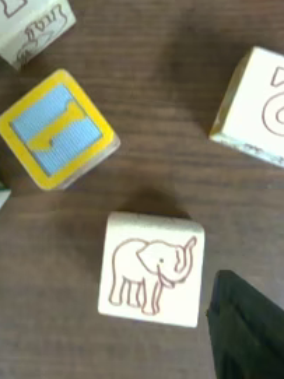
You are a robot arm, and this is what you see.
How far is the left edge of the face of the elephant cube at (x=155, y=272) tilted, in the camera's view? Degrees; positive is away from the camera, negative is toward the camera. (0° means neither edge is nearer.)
-2

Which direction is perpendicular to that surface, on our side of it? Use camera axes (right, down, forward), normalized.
[0.01, 0.04, -1.00]

